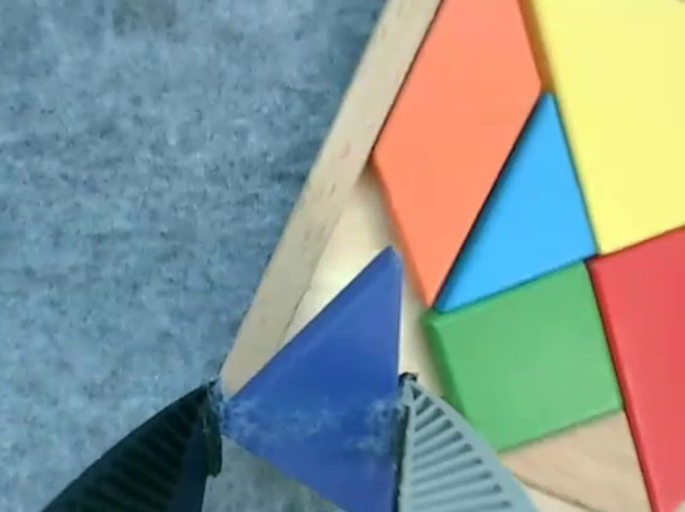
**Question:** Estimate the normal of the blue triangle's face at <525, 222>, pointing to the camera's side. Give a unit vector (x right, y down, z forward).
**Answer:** (0.09, 0.09, -0.99)

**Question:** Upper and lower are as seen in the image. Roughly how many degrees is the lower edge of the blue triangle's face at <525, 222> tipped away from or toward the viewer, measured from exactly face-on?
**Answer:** 3° away from the viewer.

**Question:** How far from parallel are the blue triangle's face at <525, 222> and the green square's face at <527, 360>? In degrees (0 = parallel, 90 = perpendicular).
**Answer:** 2°.

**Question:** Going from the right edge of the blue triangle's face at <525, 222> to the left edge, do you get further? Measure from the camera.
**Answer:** Nope.

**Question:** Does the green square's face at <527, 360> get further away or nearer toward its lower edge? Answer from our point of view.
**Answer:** Further away.

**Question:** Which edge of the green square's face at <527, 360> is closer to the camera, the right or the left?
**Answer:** The left edge.

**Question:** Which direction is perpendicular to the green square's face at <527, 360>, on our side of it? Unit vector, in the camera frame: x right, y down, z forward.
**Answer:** (0.12, 0.11, -0.99)

